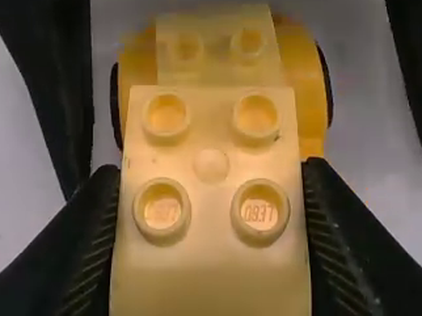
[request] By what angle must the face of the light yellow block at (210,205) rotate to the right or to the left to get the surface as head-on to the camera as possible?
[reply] turn it right by 3°
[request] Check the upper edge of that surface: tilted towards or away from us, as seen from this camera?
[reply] away
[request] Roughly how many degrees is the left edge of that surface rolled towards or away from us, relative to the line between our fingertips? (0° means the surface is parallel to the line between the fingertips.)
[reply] away by 2°
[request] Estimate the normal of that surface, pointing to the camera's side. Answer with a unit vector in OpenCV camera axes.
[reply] x=-0.04, y=-0.37, z=-0.93
